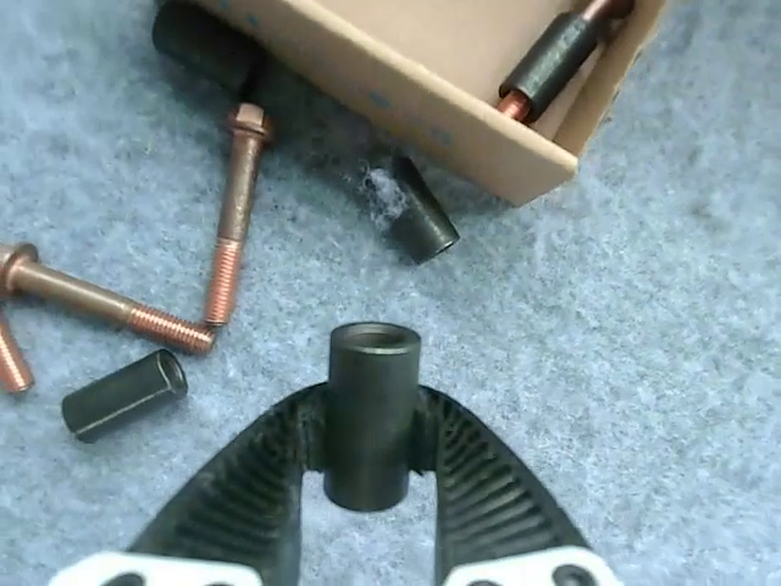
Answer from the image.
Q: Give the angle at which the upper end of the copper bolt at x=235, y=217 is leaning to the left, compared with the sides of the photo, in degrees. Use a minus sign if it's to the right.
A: -10
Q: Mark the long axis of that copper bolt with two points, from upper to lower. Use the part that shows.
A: x=255, y=105 and x=215, y=325
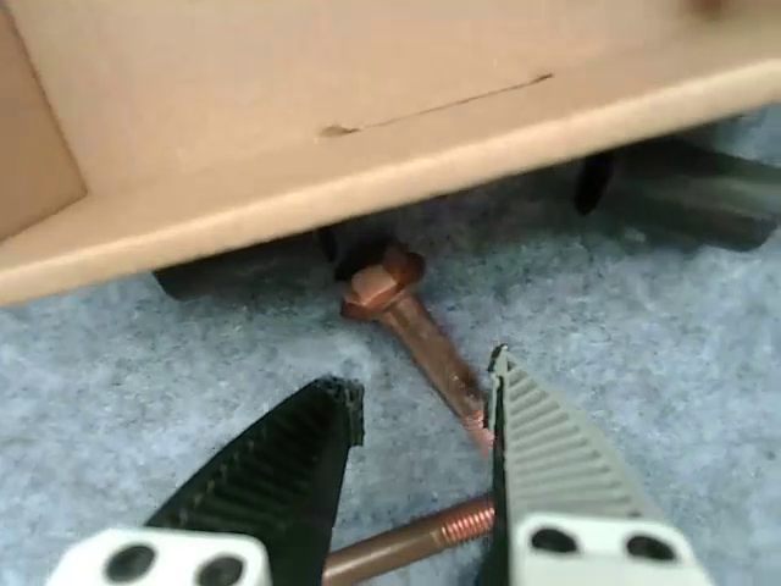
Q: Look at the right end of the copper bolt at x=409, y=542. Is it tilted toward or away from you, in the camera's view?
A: Toward
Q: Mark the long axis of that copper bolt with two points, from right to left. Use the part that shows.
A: x=495, y=512 and x=320, y=573
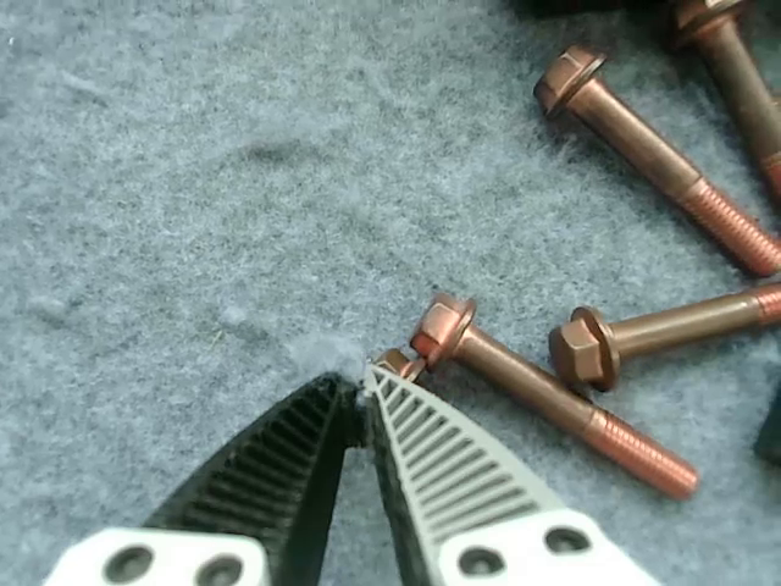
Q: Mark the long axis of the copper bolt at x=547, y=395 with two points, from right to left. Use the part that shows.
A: x=694, y=491 and x=424, y=315
